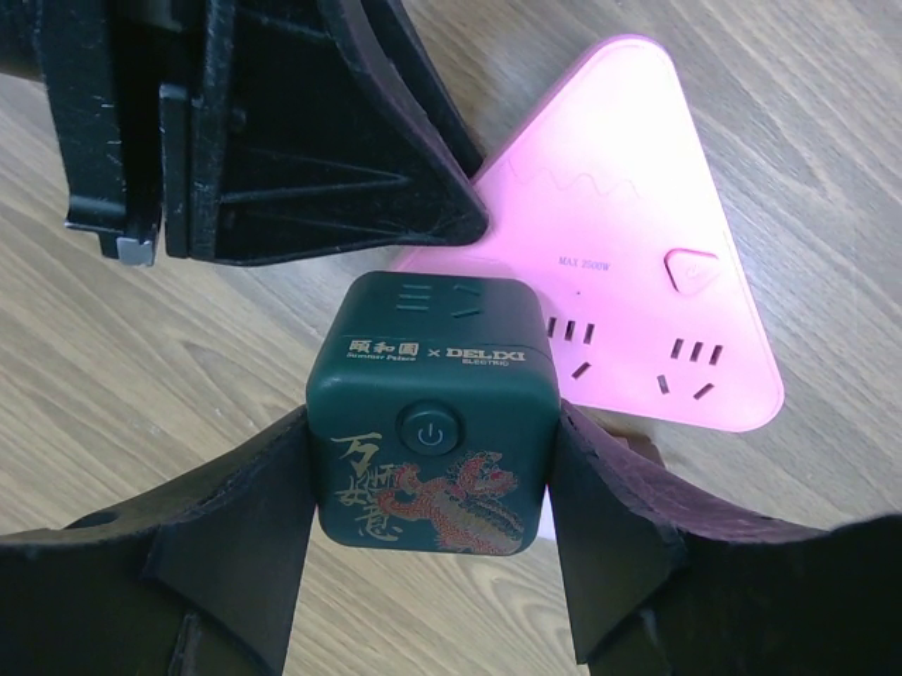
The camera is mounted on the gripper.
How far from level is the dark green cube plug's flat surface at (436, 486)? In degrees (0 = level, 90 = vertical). 12°
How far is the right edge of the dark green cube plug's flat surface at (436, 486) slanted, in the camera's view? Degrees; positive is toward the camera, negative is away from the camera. 2
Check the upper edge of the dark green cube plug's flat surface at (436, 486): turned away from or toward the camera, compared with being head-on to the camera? toward the camera
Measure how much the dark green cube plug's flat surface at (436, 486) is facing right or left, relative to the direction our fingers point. 0°
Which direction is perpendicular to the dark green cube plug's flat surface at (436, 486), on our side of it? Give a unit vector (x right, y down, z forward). (-0.01, 0.45, -0.90)
